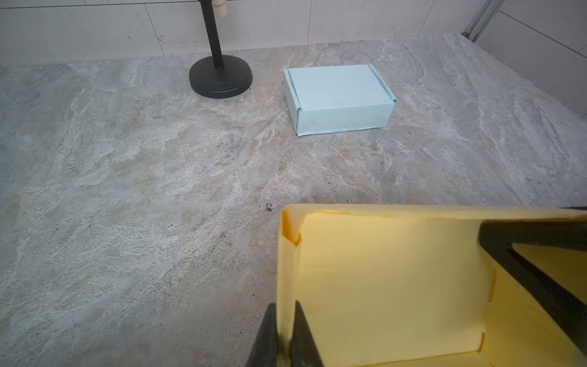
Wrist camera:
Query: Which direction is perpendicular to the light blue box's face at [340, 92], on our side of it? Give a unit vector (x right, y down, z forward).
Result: x=0.08, y=-0.57, z=-0.82
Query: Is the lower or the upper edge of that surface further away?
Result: Upper
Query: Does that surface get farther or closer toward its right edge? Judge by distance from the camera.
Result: Farther
